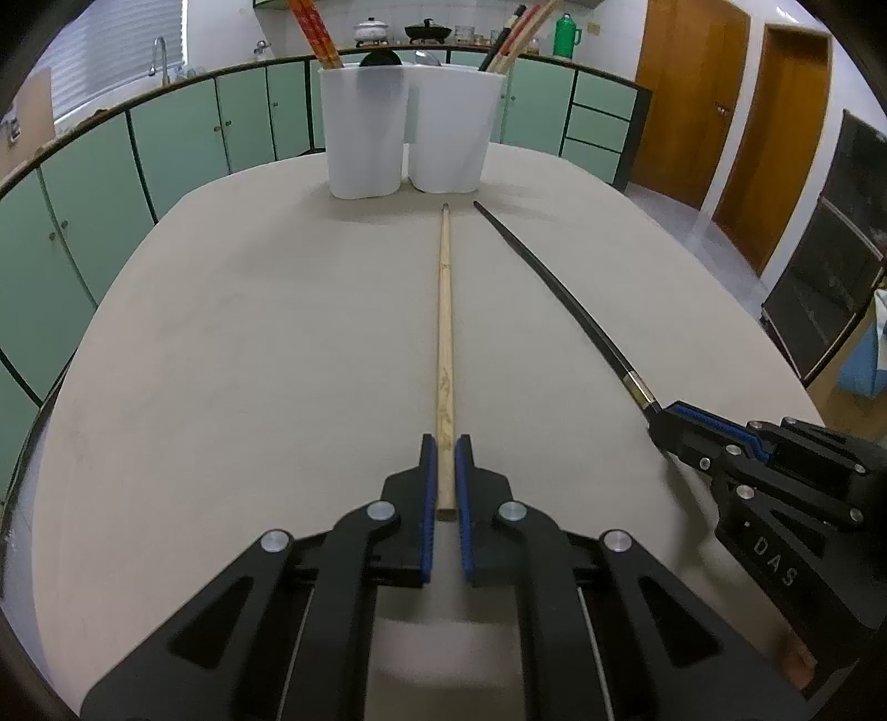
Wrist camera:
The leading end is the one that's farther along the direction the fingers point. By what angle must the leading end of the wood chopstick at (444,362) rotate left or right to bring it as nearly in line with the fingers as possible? 0°.
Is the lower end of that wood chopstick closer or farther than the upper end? Closer.
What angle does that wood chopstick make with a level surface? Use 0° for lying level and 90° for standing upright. 0°.
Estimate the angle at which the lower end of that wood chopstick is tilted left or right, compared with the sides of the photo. 0°.
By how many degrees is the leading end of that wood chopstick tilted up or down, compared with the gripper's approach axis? 35° up.
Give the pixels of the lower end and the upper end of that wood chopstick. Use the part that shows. (445,520) and (444,204)
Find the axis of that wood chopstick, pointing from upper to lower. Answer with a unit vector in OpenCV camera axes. [0.00, 0.77, -0.64]
